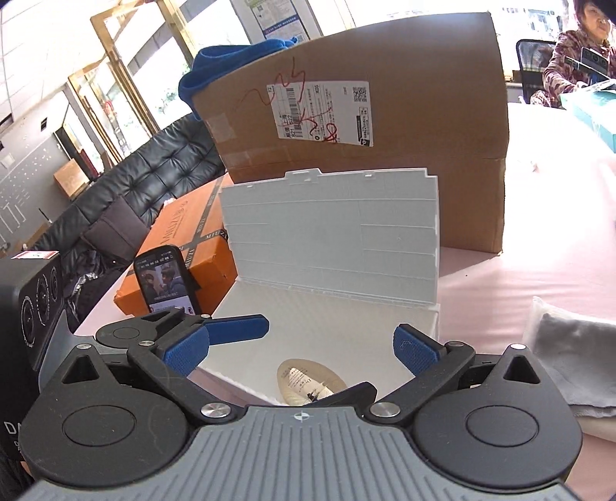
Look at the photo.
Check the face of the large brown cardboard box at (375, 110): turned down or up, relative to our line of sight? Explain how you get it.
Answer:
Normal (right, down, forward): [-0.49, 0.67, -0.56]
Result: Down.
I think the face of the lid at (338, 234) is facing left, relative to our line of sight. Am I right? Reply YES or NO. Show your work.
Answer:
Normal (right, down, forward): [-0.52, 0.37, -0.77]
Result: YES
